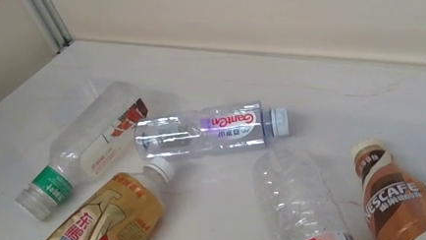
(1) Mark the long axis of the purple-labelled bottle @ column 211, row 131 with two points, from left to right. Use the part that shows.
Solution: column 135, row 141 and column 288, row 122
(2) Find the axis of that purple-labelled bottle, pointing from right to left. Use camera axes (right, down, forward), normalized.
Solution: (-0.96, 0.12, 0.25)
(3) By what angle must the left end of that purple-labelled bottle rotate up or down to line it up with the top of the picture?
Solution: Turn it up by 7 degrees.
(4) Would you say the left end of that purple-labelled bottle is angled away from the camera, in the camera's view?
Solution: Yes.
